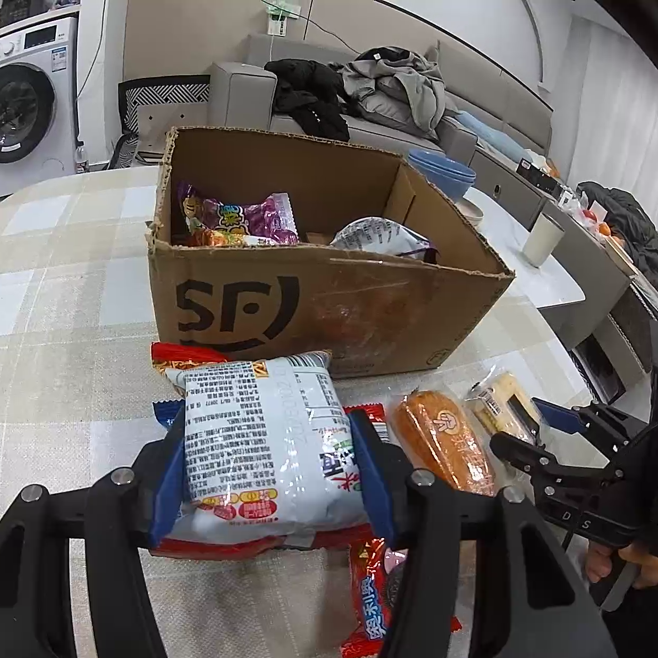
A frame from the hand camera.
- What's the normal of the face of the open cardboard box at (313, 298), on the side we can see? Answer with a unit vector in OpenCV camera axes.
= x=0.26, y=0.75, z=-0.61
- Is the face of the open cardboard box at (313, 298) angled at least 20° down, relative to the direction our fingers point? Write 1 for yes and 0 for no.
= 1
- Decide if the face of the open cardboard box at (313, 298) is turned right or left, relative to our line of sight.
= Right
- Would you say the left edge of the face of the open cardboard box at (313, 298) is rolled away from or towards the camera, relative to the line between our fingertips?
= Towards the camera
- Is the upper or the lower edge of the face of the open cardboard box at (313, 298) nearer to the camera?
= The upper edge
